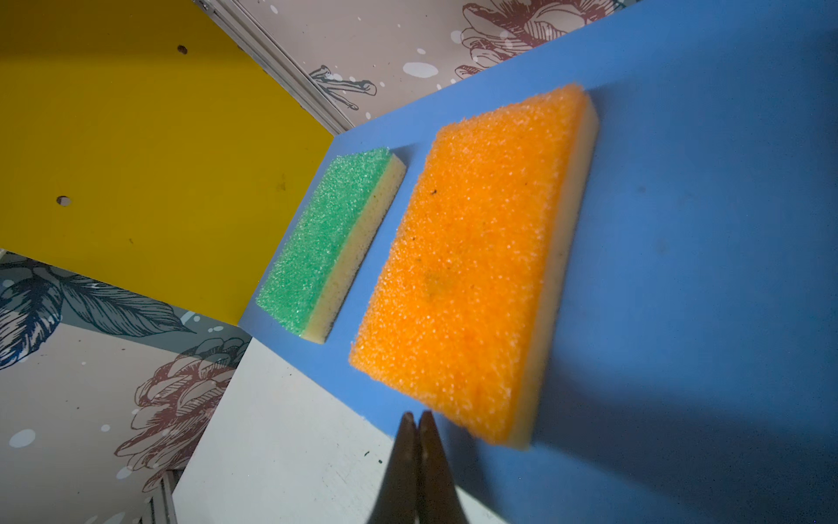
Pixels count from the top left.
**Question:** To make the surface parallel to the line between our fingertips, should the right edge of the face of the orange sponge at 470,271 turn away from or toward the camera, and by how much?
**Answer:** turn it away from the camera by 39 deg

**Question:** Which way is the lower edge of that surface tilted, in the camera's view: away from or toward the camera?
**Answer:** toward the camera

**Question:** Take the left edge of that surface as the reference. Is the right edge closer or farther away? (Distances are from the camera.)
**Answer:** closer

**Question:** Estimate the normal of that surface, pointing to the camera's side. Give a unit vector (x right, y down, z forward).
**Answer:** (-0.61, -0.39, -0.68)

